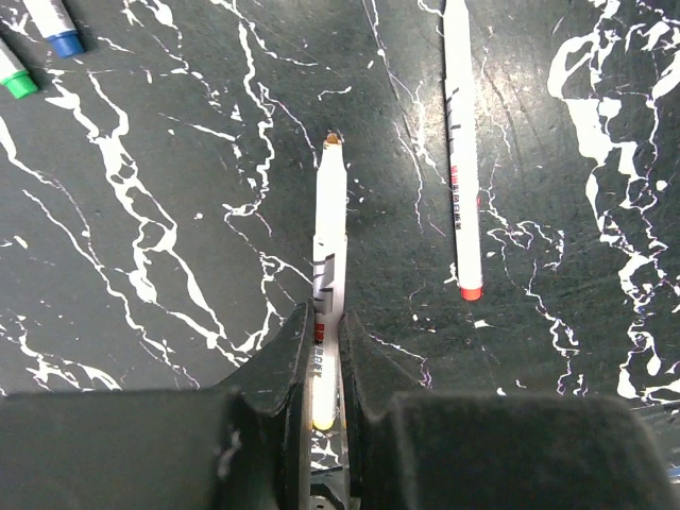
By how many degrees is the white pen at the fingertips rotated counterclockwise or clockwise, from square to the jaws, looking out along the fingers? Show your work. Ends: upper (335, 133); lower (323, 429)
Axis, lower to upper (right, down, forward): [0.05, -0.86, -0.50]
Fingers: [0.00, -0.76, 0.65]
Result: clockwise by 2 degrees
